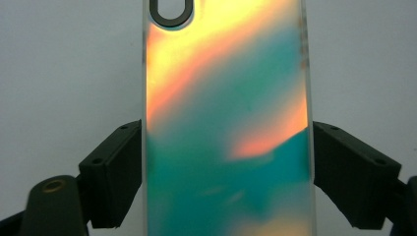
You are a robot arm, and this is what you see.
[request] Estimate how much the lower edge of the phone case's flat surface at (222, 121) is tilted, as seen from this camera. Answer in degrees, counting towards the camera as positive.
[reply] 3
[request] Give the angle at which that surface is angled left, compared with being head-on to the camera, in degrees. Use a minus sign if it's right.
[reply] -5
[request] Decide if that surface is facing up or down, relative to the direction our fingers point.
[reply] Up.
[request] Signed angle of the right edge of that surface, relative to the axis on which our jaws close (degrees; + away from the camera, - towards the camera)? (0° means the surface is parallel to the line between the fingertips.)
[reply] 1
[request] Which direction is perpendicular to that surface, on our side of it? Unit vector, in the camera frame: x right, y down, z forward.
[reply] [0.02, -0.07, -1.00]
